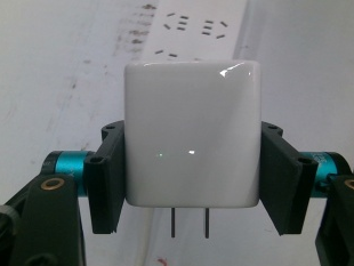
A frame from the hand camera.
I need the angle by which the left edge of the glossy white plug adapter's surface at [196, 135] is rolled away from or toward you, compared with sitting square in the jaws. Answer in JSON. {"direction": "away", "degrees": 3}
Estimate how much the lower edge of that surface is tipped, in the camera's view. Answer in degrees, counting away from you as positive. 6
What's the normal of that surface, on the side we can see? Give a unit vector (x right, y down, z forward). x=-0.01, y=0.10, z=-0.99
